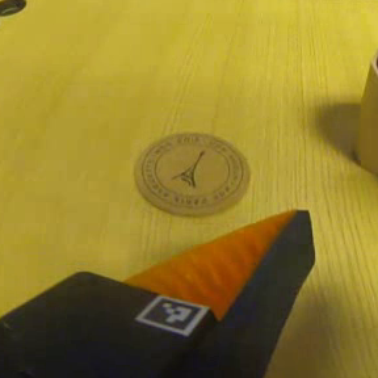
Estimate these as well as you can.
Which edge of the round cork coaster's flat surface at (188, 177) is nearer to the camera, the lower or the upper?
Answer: Lower.
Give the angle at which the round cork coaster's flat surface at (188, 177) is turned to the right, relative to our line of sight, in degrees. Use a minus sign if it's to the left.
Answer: -8
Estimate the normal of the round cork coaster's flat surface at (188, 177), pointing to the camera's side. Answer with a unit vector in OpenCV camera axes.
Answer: (-0.12, -0.56, -0.82)
